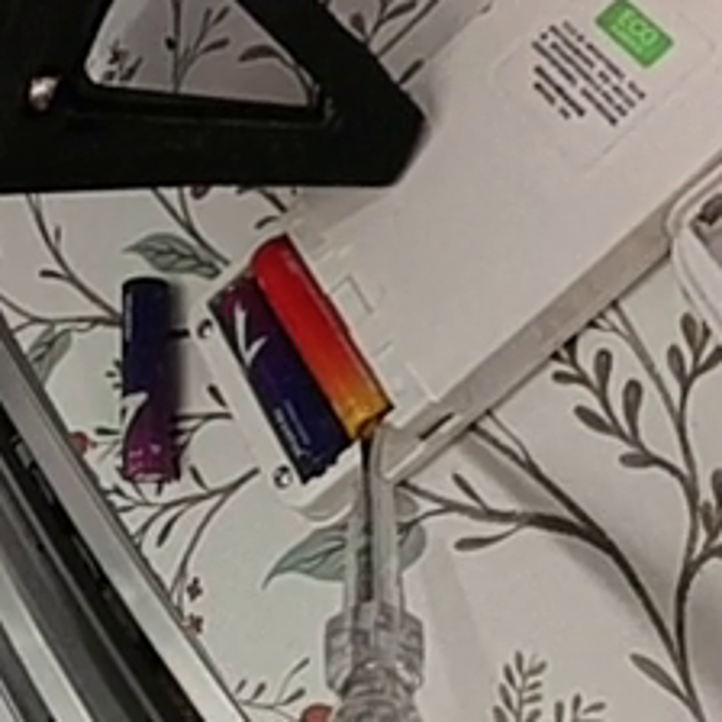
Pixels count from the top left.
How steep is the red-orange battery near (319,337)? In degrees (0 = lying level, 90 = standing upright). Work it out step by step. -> Ends: upper (263,247); lower (375,426)
Axis, lower to upper (right, down, forward): (-0.48, -0.74, 0.47)
Up: (-0.51, -0.26, -0.82)
Result: 3°
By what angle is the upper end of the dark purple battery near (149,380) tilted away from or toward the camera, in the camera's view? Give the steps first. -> Ends: upper (147,278); lower (152,482)
Axis, lower to upper (right, down, forward): (-0.09, -0.93, 0.34)
Result: away by 20°
